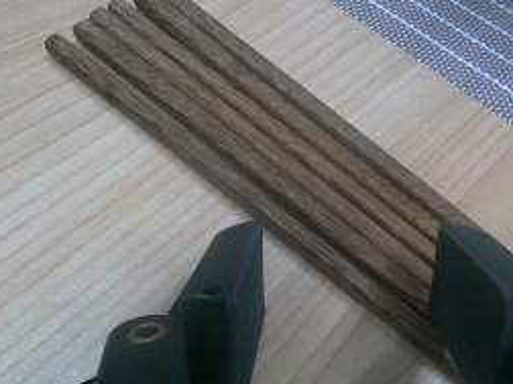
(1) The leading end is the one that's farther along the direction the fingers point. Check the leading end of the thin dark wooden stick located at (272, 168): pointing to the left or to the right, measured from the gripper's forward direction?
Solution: left
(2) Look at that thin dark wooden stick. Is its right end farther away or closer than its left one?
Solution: closer
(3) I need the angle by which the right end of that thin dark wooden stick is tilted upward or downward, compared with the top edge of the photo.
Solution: 39 degrees down
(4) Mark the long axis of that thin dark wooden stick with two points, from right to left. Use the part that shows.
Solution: (435, 298) and (81, 17)
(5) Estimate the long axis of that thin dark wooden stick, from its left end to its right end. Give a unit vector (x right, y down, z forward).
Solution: x=0.71, y=0.58, z=-0.40
